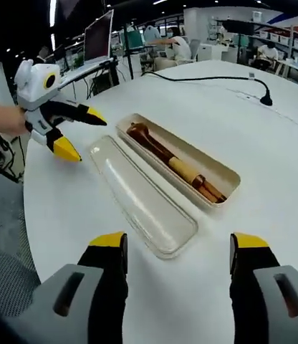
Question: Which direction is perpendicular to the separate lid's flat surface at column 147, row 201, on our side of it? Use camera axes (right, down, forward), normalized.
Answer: (-0.22, -0.63, -0.74)

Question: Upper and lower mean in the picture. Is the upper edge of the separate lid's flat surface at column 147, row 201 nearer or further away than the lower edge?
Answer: Further away

